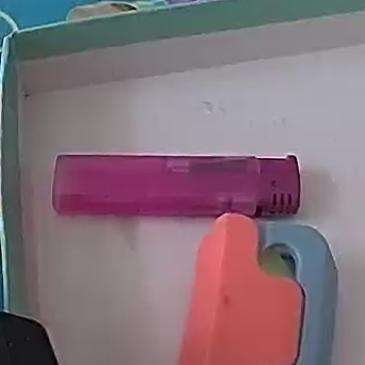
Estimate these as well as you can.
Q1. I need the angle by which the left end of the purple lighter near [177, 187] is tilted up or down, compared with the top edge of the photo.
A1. 1° up

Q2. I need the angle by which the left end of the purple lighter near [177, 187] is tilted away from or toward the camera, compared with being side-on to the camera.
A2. 2° toward

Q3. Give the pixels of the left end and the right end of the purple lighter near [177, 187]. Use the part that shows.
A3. [52, 184] and [301, 187]

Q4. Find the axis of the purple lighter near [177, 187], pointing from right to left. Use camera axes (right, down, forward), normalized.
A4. [-1.00, -0.02, -0.05]

